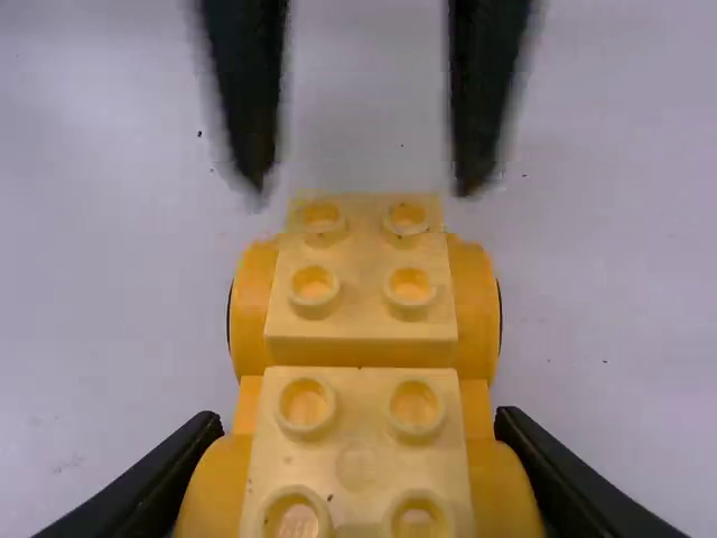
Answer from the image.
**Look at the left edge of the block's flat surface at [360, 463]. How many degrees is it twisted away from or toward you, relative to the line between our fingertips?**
away by 1 deg

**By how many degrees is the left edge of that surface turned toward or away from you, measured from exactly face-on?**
away by 2 deg

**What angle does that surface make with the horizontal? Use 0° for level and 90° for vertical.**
0 deg

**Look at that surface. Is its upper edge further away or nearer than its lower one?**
further away

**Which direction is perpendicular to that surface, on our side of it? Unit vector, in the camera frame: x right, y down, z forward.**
x=-0.03, y=-0.60, z=-0.80

